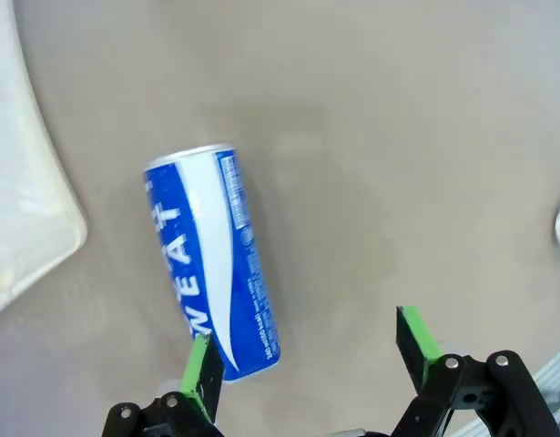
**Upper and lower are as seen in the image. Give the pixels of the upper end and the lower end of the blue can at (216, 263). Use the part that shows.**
(184, 151) and (255, 373)

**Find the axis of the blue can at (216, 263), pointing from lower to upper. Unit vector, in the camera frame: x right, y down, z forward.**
[-0.25, -0.95, -0.18]

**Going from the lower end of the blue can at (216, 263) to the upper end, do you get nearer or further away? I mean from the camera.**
Nearer.

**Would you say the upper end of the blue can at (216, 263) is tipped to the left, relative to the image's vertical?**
Yes.

